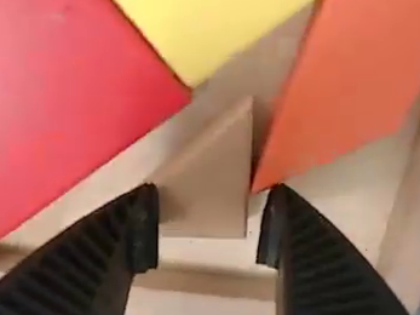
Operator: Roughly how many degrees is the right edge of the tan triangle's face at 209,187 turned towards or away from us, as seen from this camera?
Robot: 4 degrees towards us
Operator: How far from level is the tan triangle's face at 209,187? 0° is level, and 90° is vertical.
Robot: 4 degrees
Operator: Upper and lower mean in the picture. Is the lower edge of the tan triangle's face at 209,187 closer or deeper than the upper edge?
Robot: deeper
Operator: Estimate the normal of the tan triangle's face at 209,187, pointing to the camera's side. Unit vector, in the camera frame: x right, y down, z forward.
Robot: [-0.06, 0.45, -0.89]
